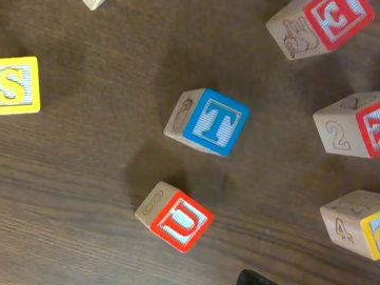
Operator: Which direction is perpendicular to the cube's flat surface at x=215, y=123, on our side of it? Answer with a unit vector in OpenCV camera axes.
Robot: (0.40, 0.09, -0.91)
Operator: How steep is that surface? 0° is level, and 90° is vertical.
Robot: 0°
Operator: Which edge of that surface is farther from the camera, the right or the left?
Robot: The right edge
